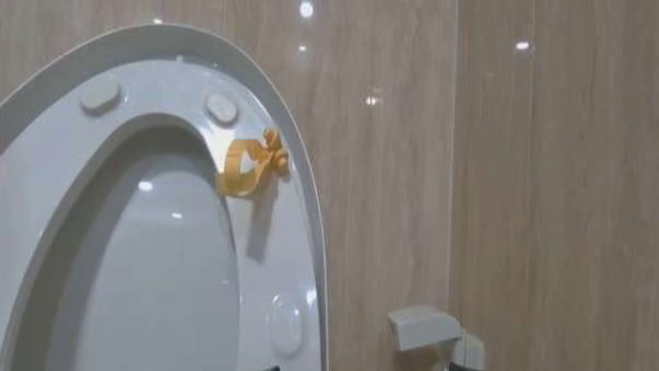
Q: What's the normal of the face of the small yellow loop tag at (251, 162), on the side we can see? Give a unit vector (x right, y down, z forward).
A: [0.48, 0.07, -0.87]
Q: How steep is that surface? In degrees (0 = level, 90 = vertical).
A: 31 degrees.
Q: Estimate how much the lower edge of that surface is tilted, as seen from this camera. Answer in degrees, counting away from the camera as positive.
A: 1
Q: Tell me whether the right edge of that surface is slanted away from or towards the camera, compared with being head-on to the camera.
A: Away from the camera.
